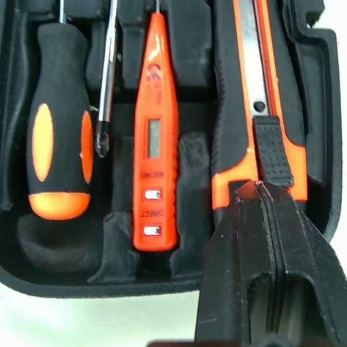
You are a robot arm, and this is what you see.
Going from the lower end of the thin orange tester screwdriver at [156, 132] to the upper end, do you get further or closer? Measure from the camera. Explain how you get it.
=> Ends: upper [159, 0]; lower [155, 251]
Axis, lower to upper (right, down, forward): (0.00, -0.98, 0.22)
Result: further
